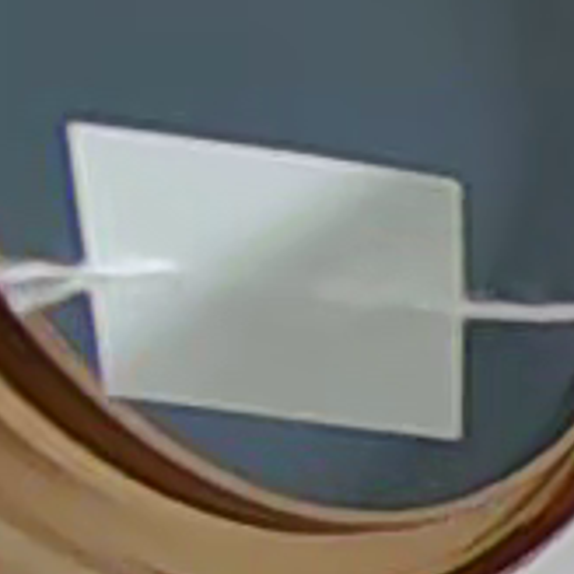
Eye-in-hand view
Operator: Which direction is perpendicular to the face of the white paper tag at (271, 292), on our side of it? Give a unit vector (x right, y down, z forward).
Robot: [0.76, -0.11, -0.64]
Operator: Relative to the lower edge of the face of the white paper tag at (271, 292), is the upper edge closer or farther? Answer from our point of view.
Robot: Farther
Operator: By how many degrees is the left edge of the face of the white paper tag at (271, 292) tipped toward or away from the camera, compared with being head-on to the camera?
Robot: 49° toward
